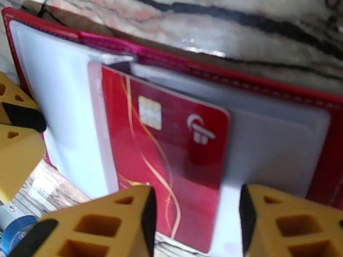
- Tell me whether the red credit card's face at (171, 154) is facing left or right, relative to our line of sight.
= Left
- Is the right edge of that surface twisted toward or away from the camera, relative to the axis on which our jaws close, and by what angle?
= 27° toward the camera
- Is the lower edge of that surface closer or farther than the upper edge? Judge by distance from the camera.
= Farther
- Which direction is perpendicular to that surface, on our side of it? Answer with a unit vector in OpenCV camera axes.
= (-0.53, 0.53, -0.66)
